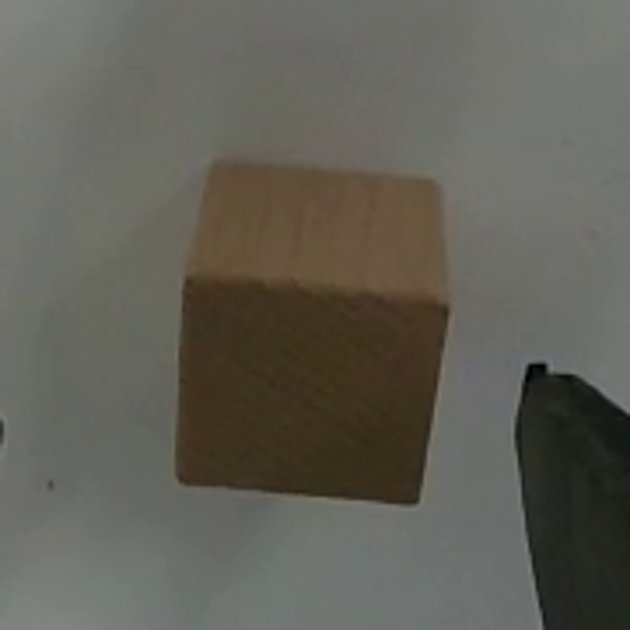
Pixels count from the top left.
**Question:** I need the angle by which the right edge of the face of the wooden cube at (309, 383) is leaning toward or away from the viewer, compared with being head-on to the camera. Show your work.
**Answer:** Normal (right, down, forward): [-0.08, 0.53, -0.84]
Result: 6° toward

